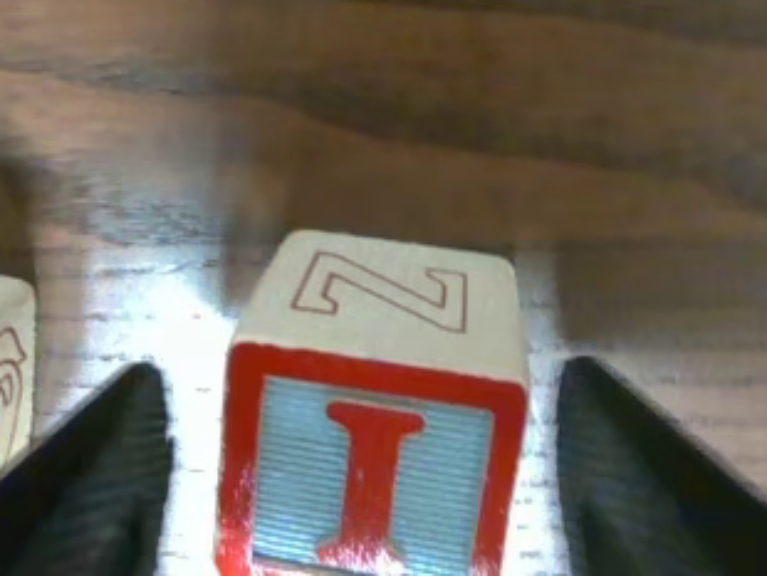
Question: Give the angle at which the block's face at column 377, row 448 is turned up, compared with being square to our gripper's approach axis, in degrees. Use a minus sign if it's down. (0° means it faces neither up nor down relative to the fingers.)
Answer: 13

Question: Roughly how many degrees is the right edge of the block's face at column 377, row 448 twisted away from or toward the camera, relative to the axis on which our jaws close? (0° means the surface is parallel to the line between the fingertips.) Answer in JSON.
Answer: {"direction": "toward", "degrees": 6}

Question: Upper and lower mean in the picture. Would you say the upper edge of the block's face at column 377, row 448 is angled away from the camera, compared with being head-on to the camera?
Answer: No

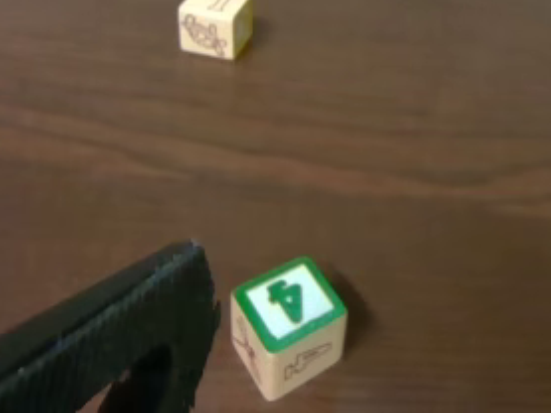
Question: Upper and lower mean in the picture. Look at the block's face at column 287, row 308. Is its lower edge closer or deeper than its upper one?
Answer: Closer

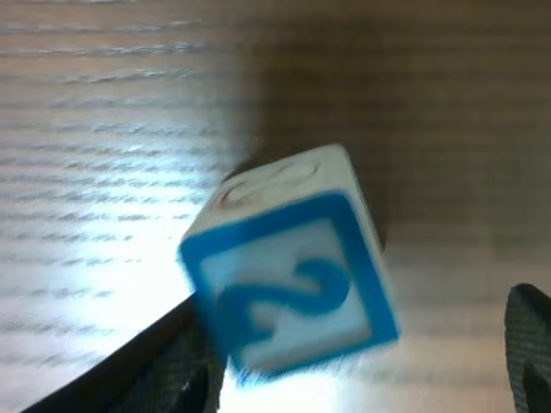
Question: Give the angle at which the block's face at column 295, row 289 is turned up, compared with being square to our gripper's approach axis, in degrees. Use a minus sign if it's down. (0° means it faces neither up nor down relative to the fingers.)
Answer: 13

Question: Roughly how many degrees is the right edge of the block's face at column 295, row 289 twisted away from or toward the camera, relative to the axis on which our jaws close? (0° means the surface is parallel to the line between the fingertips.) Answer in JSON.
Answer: {"direction": "away", "degrees": 4}

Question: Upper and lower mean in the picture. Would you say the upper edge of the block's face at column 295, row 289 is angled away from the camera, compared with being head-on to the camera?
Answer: No

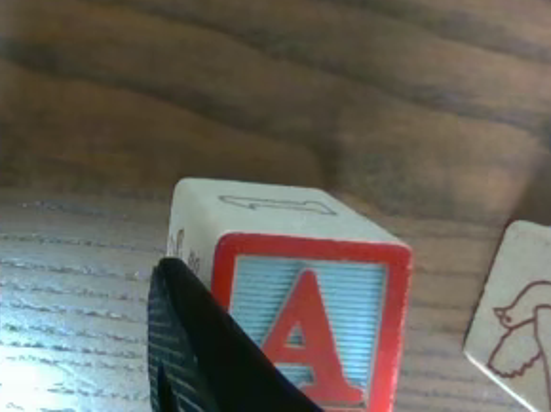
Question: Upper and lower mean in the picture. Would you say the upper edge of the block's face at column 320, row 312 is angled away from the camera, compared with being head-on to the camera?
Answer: No

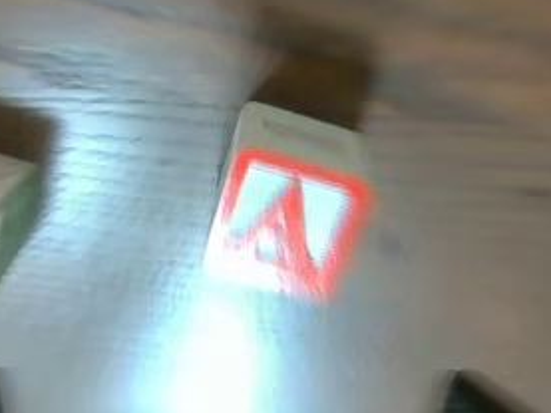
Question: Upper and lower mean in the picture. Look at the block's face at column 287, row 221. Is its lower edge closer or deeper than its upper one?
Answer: Deeper

